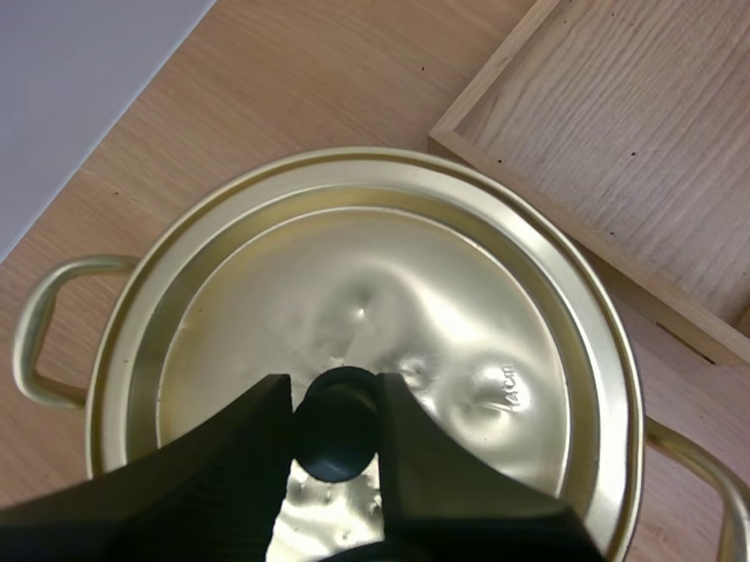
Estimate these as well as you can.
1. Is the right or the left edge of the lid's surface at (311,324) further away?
Left
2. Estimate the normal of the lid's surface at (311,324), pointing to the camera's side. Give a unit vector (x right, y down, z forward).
x=-0.10, y=-0.08, z=-0.99
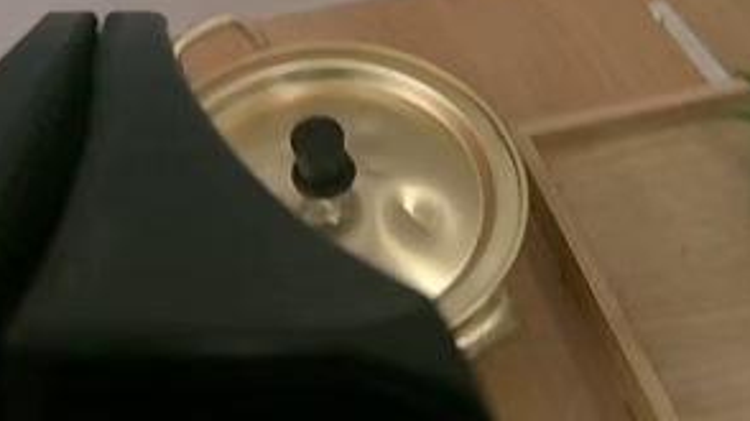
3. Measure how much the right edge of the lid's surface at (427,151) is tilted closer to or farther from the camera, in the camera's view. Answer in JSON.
{"direction": "farther", "degrees": 3}
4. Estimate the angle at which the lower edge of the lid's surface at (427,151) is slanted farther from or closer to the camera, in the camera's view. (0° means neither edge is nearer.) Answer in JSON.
{"direction": "closer", "degrees": 41}
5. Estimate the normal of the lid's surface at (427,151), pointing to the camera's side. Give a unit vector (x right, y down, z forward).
x=0.01, y=-0.61, z=-0.79
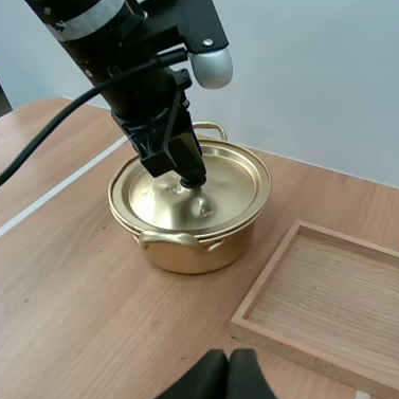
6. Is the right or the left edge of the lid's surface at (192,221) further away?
Left
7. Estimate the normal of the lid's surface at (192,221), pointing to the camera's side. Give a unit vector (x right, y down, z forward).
x=-0.10, y=-0.78, z=-0.61
